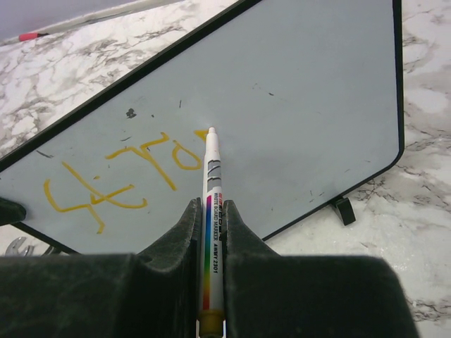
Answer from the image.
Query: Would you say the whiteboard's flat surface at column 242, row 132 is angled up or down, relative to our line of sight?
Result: down
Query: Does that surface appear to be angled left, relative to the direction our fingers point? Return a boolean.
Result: false
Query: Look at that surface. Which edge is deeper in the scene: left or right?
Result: right
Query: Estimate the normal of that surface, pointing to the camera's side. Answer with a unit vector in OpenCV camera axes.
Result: x=0.27, y=0.60, z=-0.75
